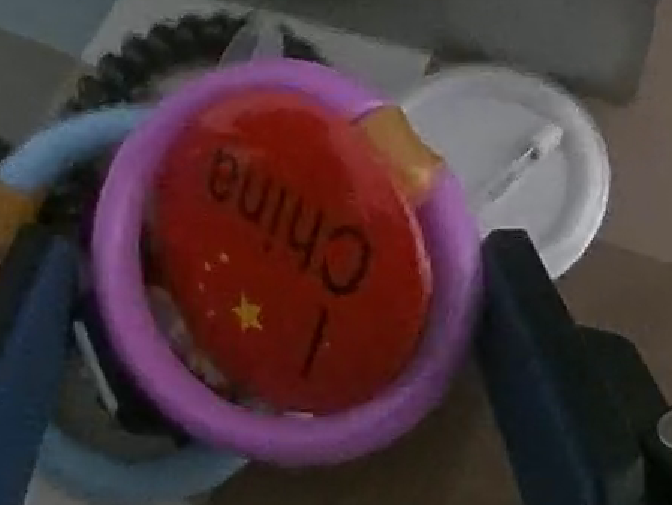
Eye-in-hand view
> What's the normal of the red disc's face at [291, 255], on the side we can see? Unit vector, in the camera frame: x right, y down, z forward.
[-0.37, 0.15, -0.91]
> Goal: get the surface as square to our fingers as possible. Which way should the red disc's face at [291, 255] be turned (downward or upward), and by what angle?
turn it 20° downward
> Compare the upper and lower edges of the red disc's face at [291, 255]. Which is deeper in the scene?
the lower edge
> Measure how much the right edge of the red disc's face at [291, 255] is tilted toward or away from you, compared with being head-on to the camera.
25° toward me
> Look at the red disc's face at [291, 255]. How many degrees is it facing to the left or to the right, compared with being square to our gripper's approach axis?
27° to the left
